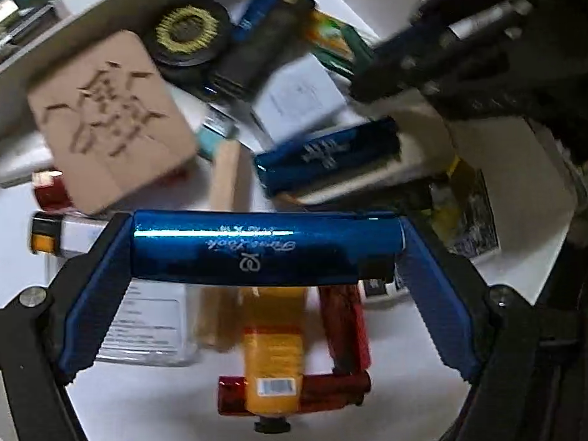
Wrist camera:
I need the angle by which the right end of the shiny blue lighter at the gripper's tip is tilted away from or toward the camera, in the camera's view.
0°.

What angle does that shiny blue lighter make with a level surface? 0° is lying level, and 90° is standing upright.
11°.

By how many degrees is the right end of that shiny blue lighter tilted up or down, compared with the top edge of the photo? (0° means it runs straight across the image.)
1° down.

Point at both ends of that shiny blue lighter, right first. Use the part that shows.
column 409, row 246 and column 131, row 243

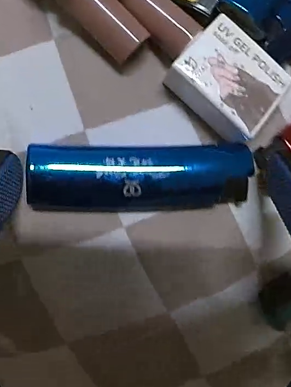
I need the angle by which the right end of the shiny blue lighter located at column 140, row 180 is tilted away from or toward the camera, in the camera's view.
7° away.

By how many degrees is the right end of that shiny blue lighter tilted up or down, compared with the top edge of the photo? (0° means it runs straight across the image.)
1° up.

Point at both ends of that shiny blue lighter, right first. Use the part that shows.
column 255, row 173 and column 25, row 178

